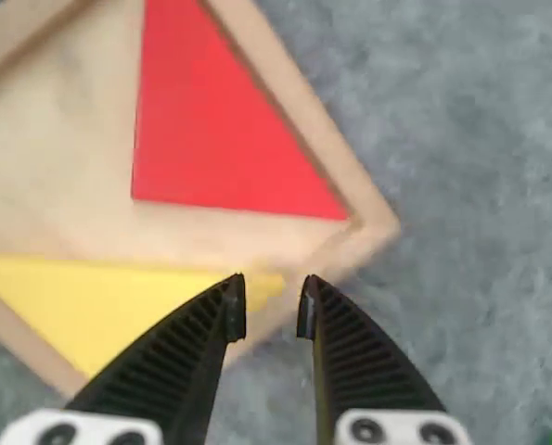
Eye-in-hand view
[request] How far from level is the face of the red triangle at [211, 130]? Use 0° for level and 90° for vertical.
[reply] 1 degree
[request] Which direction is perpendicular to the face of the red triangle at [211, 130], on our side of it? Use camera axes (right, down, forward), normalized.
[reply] x=0.16, y=0.18, z=-0.97
